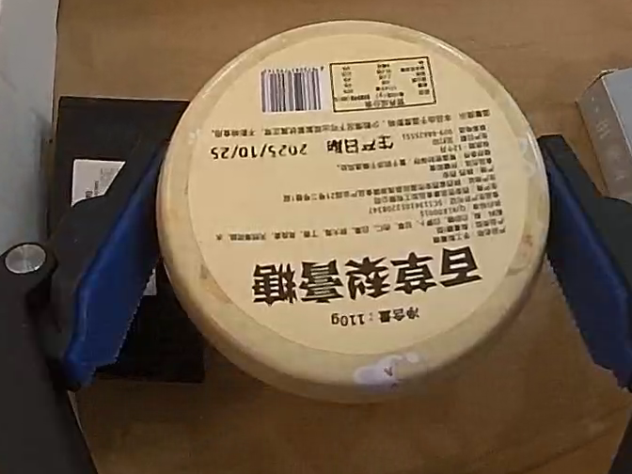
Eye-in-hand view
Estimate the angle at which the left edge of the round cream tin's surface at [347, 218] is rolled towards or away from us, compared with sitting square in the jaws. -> 2 deg towards
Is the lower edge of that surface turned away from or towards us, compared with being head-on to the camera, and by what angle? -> 13 deg towards
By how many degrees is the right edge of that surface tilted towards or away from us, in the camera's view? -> 3 deg away
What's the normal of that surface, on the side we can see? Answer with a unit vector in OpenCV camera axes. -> x=0.00, y=-0.20, z=-0.98
